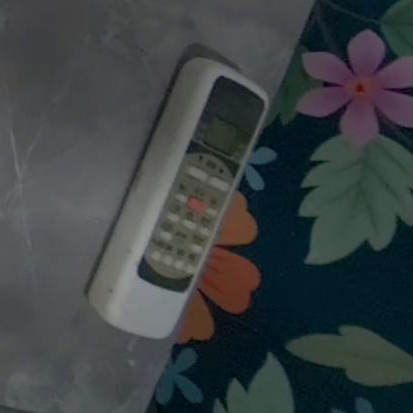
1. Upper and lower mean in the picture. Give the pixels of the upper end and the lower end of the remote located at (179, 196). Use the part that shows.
(232, 56) and (126, 335)
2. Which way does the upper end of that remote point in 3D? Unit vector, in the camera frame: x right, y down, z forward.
[0.38, -0.93, -0.03]
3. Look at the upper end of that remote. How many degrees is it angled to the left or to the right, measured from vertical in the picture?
right by 21 degrees
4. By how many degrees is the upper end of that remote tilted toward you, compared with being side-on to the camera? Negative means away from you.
2
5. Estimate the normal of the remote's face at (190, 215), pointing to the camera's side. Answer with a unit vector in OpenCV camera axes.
[0.80, 0.35, -0.48]
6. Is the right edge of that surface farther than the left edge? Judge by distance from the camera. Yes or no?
yes
